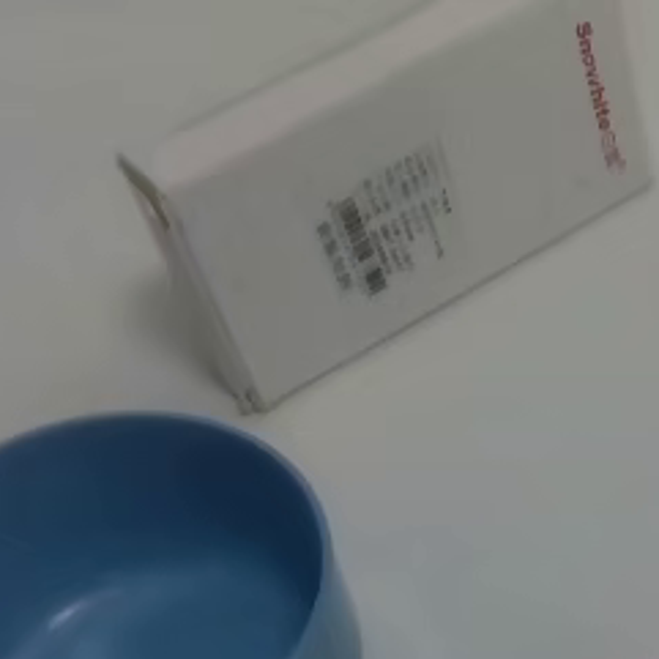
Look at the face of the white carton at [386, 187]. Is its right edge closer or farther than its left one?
farther
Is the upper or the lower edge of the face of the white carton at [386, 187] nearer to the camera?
upper
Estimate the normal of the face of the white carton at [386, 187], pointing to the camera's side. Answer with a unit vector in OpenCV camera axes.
x=0.49, y=0.44, z=-0.75
